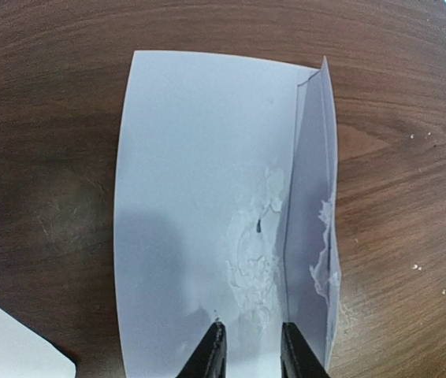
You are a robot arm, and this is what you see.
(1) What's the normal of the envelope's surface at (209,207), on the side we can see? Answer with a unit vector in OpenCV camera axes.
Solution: x=0.11, y=-0.14, z=-0.98
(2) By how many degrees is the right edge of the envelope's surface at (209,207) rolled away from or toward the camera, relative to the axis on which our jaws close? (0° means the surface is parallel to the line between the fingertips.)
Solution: Away by 13°
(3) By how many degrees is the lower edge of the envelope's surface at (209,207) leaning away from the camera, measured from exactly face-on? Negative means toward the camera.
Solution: -4
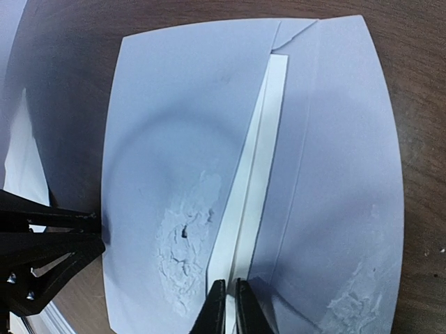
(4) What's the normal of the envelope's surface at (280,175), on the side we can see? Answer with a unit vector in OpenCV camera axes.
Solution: x=-0.47, y=0.04, z=-0.88
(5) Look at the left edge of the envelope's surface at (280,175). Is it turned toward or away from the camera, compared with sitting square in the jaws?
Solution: Away
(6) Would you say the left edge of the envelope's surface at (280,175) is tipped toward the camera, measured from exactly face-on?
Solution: No
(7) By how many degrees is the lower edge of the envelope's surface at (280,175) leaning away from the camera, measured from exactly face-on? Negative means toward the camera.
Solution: 4
